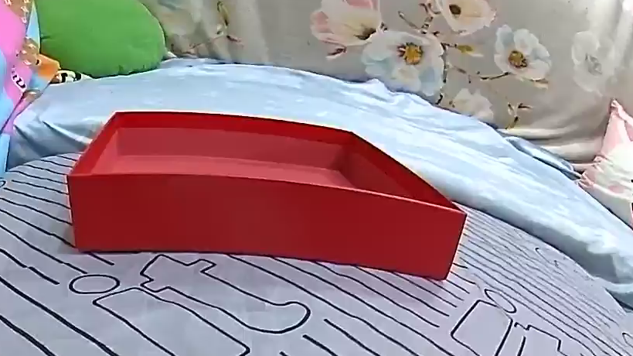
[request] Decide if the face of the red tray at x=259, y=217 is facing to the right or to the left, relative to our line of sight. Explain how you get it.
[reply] Normal (right, down, forward): [0.24, 0.31, -0.92]
Result: Right
